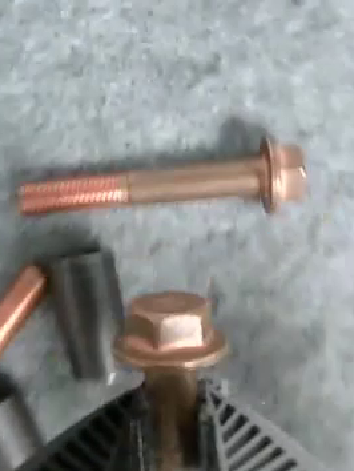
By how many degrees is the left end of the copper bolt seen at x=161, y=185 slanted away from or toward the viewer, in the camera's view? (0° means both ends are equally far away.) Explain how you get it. Ends: left x=18, y=197; right x=305, y=173
Axis, right to left (right, down, forward): x=-1.00, y=0.09, z=-0.02
Result: 0 degrees
